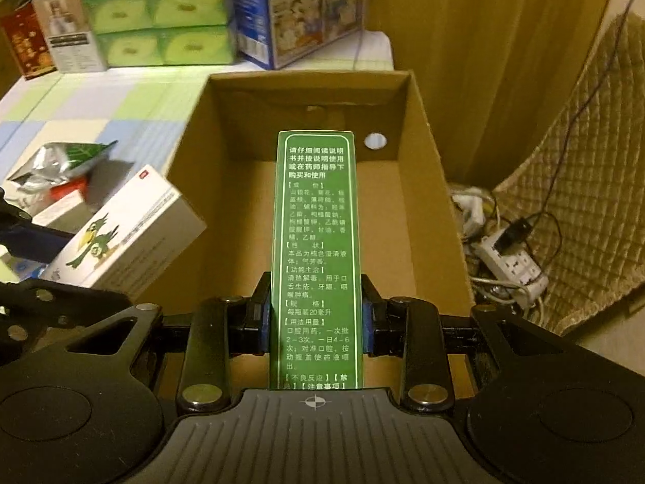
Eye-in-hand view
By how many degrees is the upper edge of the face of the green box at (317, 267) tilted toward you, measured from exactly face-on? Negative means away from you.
-15
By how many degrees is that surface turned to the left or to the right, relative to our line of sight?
Right by 1°.
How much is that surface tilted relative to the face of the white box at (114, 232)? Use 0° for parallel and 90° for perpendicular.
18°.
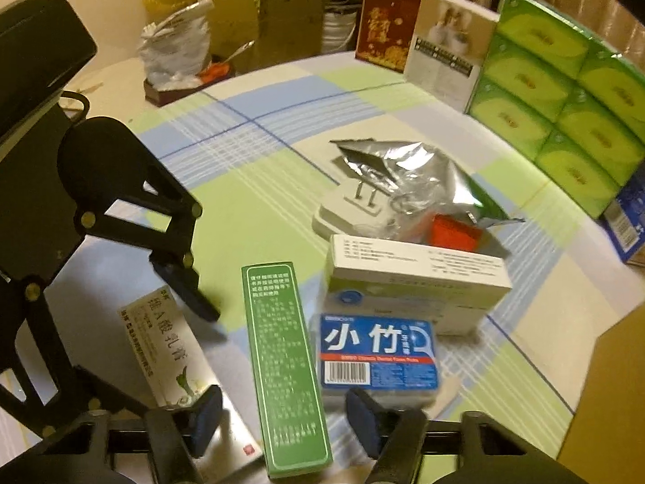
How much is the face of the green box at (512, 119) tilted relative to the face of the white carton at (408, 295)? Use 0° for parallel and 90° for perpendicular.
49°.
